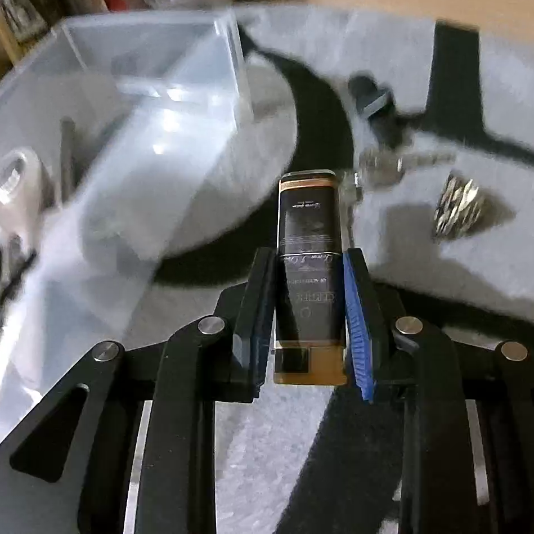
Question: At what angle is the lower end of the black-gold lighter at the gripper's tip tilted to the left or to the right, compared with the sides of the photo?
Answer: 0°.

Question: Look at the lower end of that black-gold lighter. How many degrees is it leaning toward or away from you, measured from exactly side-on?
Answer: Toward by 17°.

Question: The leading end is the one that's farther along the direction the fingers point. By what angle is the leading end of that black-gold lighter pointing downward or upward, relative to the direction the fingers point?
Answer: Up by 43°.

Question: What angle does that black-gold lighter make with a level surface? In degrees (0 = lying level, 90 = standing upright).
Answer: 4°.

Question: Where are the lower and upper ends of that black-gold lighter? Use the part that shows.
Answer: (309, 385) and (309, 170)

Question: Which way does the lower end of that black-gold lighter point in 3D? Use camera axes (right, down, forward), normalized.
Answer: (-0.05, 0.95, -0.29)

